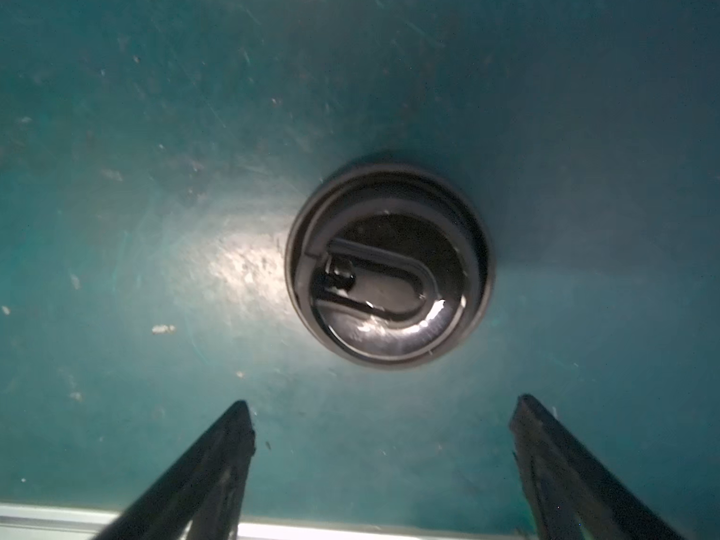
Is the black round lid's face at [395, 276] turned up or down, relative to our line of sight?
Down
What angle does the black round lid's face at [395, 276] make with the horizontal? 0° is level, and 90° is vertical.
3°
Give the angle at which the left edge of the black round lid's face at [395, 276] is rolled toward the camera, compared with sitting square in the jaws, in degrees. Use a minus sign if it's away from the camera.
1
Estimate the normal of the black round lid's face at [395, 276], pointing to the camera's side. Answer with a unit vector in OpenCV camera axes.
[-0.02, 0.34, -0.94]
